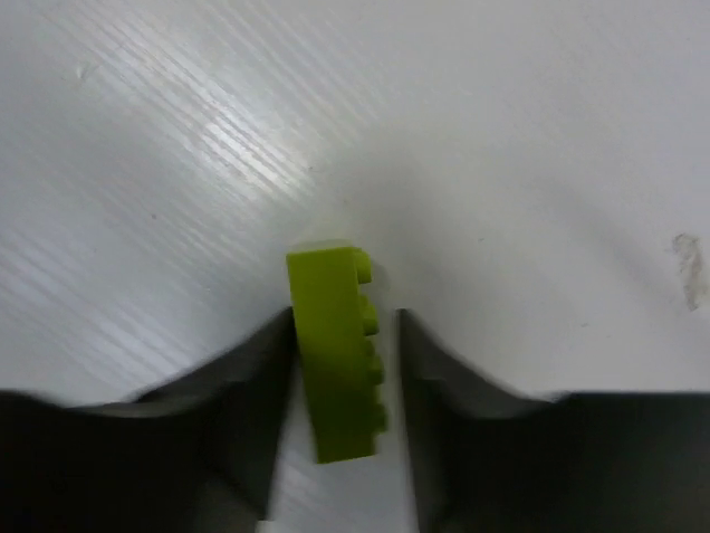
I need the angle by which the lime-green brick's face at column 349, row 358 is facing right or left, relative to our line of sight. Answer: Right by 4°
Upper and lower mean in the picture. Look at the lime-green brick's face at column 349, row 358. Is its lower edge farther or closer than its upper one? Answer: Farther
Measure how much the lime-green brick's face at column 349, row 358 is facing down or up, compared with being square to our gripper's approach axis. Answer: Up by 43°
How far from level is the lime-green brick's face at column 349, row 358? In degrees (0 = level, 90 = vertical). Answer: 0°
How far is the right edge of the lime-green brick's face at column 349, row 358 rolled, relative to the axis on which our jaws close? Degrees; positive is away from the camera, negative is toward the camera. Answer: 6
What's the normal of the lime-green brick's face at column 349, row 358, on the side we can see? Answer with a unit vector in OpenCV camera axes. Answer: (0.08, 0.13, -0.99)
